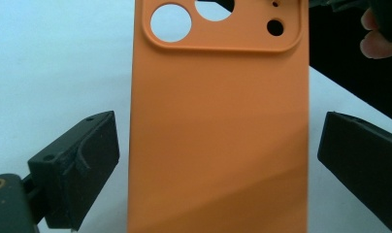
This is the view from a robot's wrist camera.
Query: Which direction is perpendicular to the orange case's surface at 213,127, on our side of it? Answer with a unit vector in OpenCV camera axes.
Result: [0.04, -0.03, -1.00]
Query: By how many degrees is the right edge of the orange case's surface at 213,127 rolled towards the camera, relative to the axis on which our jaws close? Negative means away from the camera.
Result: -2
